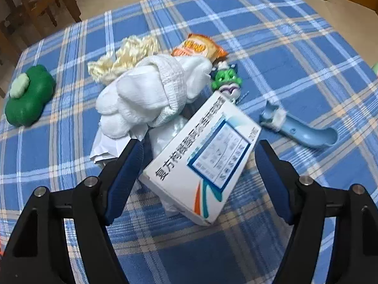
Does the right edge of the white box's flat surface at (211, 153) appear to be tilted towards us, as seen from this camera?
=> No
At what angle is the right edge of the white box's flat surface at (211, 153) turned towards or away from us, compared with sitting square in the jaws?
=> 23 deg away
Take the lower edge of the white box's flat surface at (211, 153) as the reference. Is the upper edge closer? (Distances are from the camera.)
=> No
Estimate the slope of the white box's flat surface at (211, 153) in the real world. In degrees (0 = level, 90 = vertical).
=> 27 deg
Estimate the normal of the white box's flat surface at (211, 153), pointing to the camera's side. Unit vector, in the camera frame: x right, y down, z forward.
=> [0.35, -0.41, -0.84]
